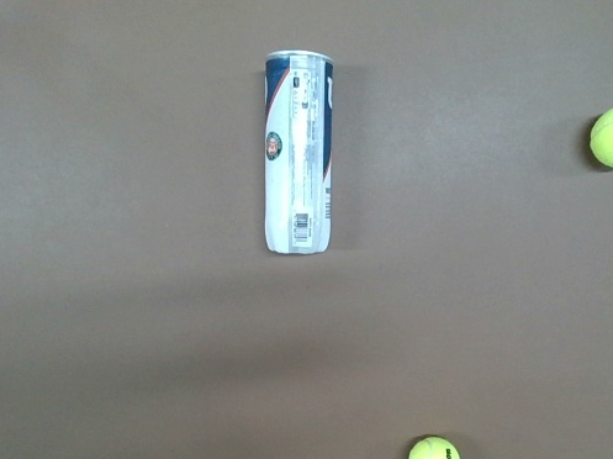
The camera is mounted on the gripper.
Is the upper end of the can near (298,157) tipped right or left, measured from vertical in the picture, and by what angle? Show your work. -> Ends: upper (303,50); lower (294,253)
Result: 2° right.
